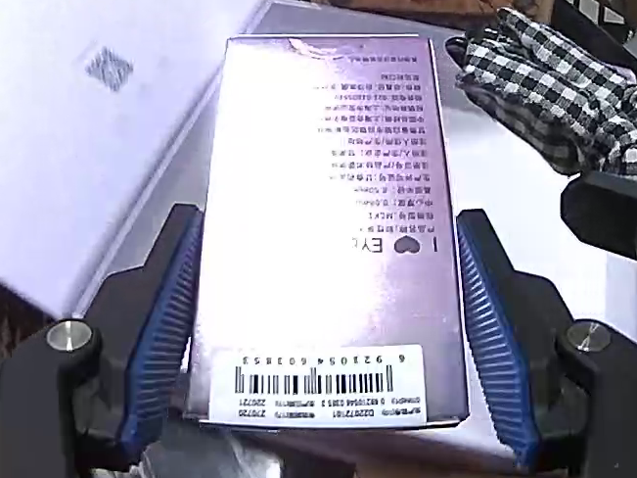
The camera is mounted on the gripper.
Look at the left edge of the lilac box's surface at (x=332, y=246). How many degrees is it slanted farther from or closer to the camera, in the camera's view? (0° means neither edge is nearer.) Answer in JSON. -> {"direction": "closer", "degrees": 3}
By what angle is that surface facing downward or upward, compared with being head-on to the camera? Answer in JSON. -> {"direction": "up", "degrees": 22}
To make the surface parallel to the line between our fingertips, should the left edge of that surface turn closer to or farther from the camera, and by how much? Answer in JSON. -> {"turn": "farther", "degrees": 1}
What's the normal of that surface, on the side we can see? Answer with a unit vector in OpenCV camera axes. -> x=0.02, y=-0.38, z=-0.92
